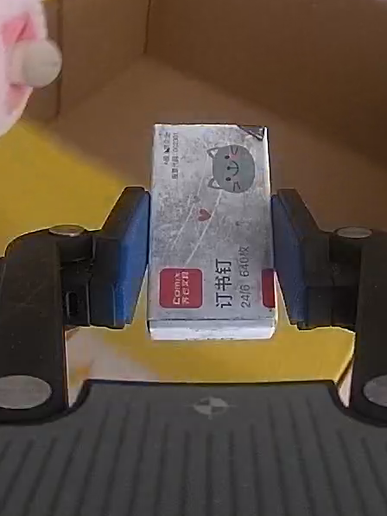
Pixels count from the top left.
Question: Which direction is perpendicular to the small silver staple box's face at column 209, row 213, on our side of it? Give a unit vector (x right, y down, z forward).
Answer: x=0.01, y=-0.34, z=-0.94

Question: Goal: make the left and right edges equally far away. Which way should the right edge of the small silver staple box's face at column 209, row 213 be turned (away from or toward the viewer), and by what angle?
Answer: Turn it toward the viewer by 2°.

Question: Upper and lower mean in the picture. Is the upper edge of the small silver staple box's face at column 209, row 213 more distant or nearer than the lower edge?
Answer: More distant.

